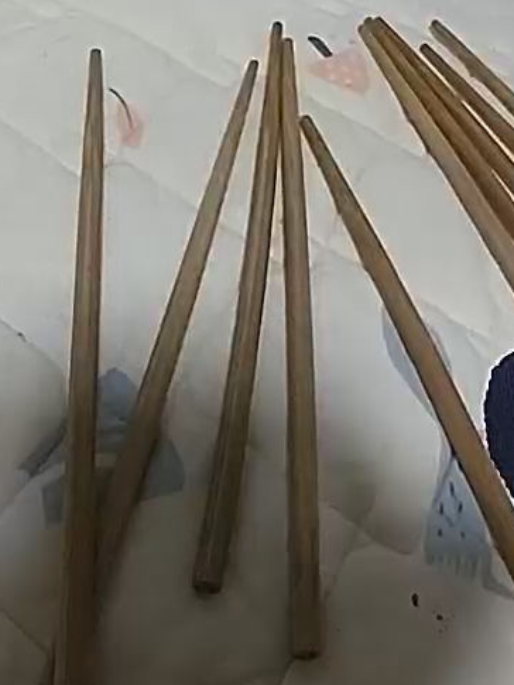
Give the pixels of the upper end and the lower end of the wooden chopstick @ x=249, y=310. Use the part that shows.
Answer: x=279, y=24 and x=208, y=593
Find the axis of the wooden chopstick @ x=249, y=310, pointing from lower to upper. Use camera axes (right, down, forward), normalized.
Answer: x=0.09, y=-0.81, z=0.58
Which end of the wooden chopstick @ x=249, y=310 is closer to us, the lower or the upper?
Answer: lower
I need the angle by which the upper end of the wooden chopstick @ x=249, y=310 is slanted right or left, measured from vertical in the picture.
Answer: 7° right
